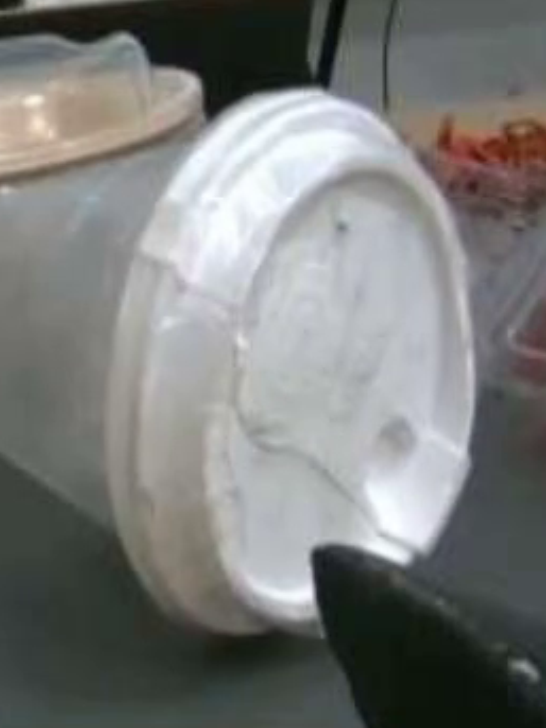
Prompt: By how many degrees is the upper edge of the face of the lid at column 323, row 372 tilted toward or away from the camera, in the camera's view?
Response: Toward by 11°.

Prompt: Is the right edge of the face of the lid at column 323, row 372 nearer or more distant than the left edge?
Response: More distant.

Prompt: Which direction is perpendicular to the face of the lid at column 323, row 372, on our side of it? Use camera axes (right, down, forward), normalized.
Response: [0.68, 0.13, -0.72]

